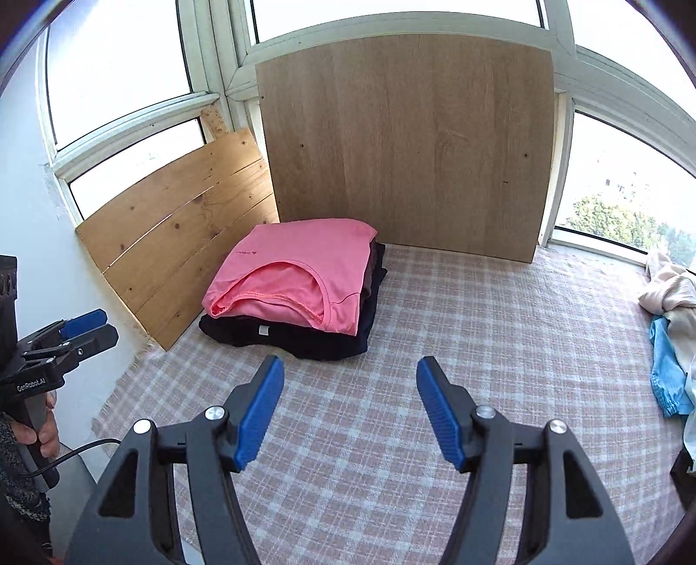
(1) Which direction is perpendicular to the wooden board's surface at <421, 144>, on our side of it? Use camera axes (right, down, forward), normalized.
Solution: (-0.35, 0.58, -0.74)
